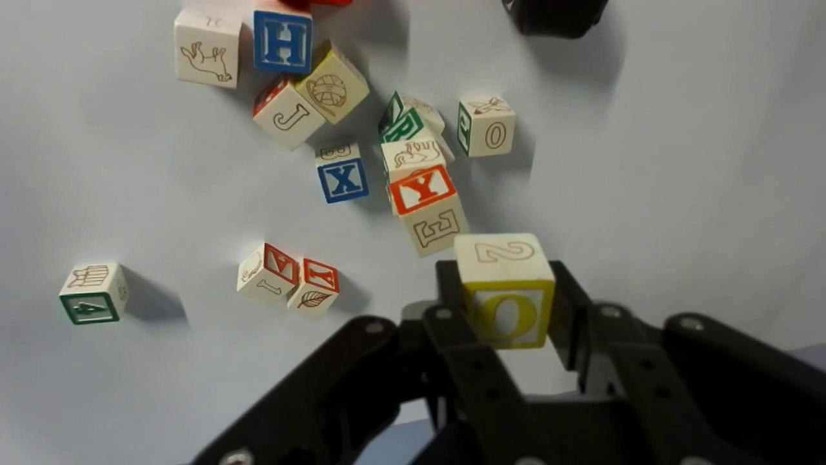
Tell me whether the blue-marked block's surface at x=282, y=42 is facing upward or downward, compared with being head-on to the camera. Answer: downward
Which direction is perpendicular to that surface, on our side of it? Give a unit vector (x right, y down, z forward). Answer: x=0.20, y=0.62, z=-0.76
